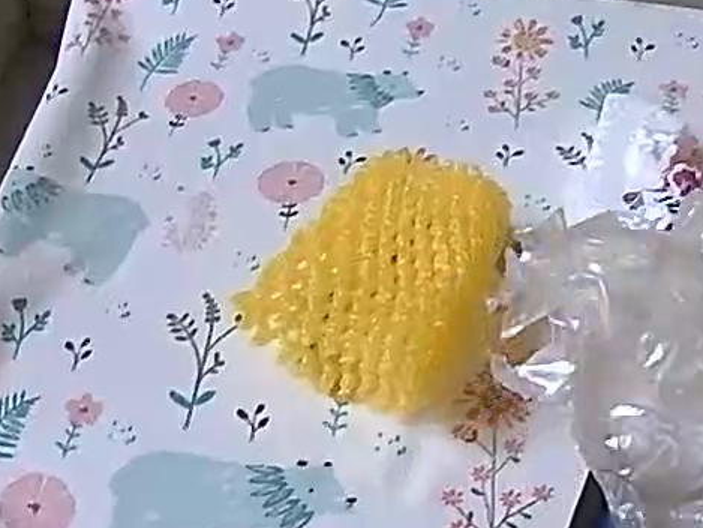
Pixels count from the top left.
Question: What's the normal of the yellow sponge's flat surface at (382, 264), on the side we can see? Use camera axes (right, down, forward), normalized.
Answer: x=-0.12, y=-0.67, z=-0.73

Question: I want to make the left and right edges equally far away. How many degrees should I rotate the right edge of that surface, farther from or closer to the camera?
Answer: Turn it farther from the camera by 7°.

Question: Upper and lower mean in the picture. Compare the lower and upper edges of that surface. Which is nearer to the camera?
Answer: Lower.

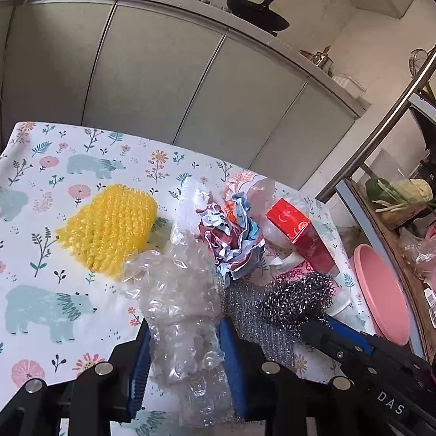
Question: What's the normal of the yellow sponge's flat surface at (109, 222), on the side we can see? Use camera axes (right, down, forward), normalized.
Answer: x=0.38, y=-0.67, z=-0.63

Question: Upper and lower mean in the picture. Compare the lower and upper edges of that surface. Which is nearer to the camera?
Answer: Lower.

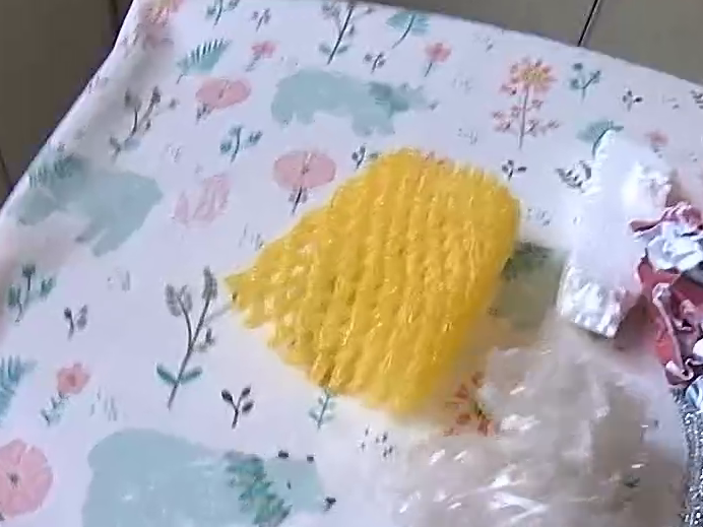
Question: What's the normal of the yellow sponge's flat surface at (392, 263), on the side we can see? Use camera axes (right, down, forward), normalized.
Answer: x=-0.04, y=-0.65, z=-0.76

